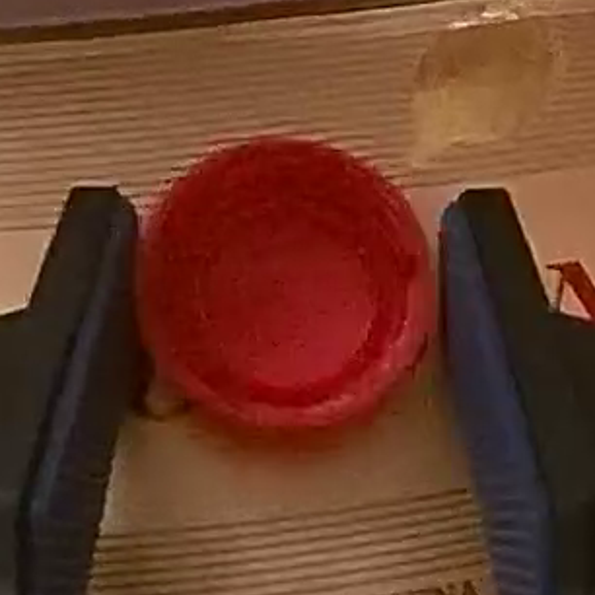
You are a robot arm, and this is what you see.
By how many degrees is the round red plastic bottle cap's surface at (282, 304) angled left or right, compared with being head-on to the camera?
0°
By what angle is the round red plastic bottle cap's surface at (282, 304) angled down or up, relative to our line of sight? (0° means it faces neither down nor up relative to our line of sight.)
up by 11°
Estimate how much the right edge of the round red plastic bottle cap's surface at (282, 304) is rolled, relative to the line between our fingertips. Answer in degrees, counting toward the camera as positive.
0
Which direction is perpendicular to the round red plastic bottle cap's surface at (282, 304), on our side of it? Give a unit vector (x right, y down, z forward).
(0.01, -0.19, -0.98)
